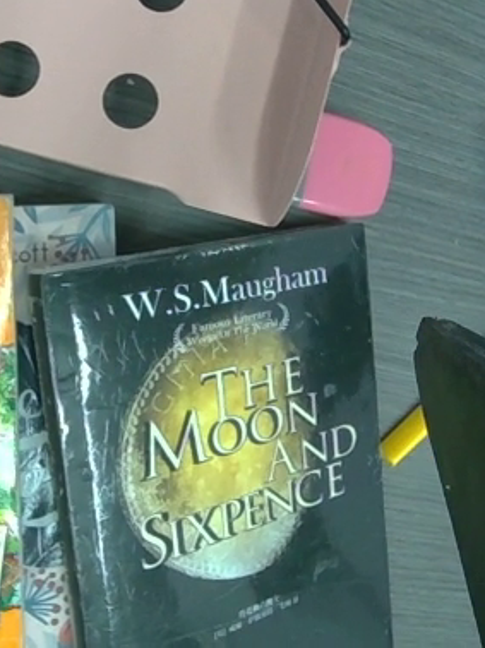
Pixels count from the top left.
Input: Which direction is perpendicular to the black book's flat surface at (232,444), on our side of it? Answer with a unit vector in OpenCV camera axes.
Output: x=0.52, y=0.15, z=-0.84
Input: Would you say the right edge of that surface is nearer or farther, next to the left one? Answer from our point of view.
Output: Farther
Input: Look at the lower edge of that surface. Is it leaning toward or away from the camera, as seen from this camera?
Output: Away
